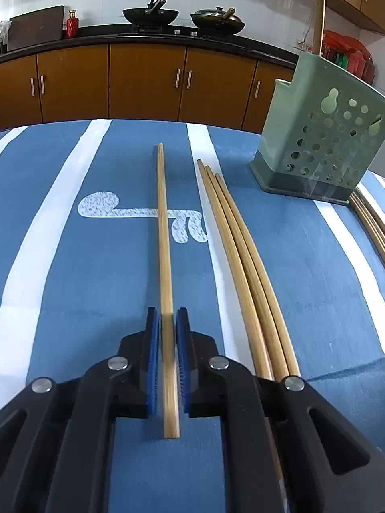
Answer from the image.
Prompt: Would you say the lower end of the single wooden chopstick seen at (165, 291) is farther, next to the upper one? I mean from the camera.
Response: no

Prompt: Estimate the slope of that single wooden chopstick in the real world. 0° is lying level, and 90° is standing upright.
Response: 0°

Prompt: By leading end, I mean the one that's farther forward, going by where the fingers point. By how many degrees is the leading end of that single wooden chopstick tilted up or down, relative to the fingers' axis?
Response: 36° up

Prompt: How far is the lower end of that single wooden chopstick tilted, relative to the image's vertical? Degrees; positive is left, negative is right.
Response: -3

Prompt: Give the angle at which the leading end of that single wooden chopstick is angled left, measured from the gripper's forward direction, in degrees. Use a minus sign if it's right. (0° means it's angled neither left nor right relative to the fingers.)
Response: 3

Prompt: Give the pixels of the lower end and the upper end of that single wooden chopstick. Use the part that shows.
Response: (172, 439) and (159, 142)

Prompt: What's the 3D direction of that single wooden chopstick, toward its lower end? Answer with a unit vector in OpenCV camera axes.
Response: (0.10, 0.78, -0.62)

